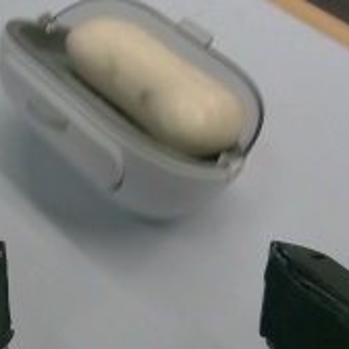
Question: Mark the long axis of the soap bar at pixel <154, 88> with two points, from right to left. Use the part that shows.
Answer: <232, 148> and <74, 25>

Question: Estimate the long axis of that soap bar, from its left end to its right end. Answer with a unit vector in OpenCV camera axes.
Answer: (0.73, 0.62, -0.29)

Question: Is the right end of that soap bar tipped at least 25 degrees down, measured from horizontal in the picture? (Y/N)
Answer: Y

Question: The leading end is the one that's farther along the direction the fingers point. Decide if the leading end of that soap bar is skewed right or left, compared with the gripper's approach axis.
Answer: Left.

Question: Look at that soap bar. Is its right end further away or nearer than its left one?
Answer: Nearer.

